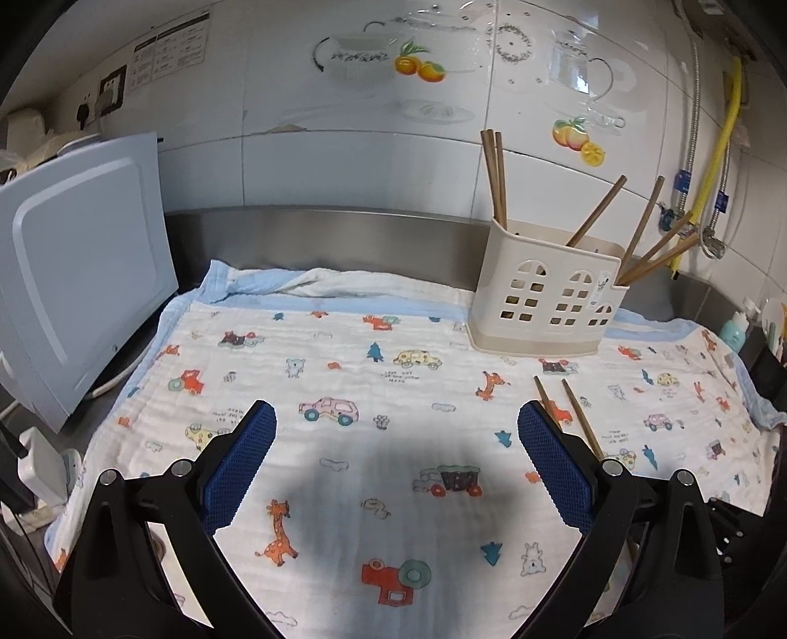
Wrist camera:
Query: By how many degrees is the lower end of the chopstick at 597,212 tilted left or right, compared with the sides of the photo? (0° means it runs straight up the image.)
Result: left by 39°
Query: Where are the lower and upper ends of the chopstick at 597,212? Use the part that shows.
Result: 568,247 and 625,176
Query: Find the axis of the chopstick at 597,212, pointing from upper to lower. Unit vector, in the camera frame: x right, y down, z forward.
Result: x=-0.49, y=0.67, z=0.56
